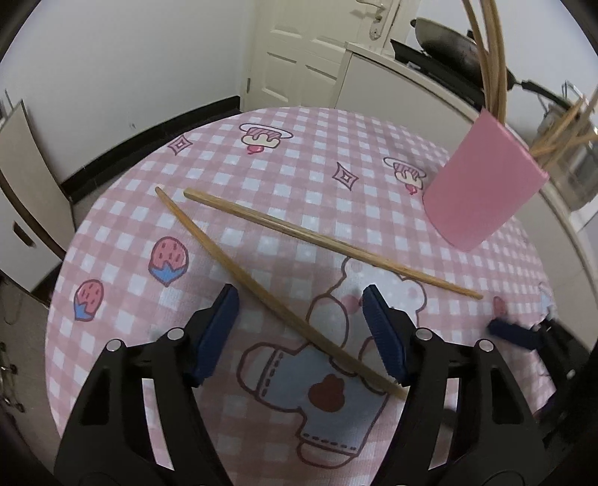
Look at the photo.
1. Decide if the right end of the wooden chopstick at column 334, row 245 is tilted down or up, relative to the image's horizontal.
Down.
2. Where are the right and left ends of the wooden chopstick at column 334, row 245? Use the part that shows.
column 482, row 298 and column 183, row 190
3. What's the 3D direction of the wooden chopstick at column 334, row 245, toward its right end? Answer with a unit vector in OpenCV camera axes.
(0.94, 0.34, 0.00)
